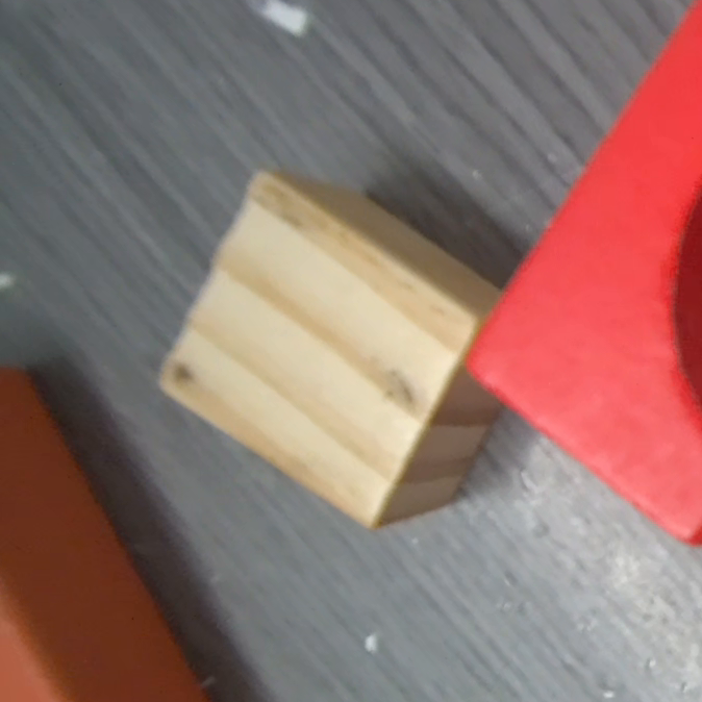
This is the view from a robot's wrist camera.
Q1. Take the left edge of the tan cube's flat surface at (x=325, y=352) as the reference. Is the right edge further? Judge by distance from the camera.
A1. no

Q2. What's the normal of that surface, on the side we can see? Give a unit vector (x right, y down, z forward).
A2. [-0.65, 0.04, -0.76]

